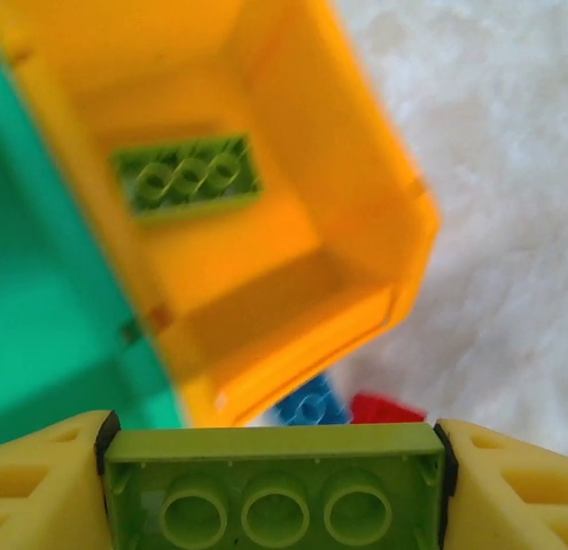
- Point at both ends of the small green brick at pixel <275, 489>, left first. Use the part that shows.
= <101, 492> and <448, 485>
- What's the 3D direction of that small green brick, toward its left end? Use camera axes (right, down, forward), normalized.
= x=-1.00, y=0.03, z=-0.01
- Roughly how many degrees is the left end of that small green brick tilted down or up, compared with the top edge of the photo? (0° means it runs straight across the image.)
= 1 deg down
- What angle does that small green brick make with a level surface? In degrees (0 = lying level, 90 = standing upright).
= 22 deg
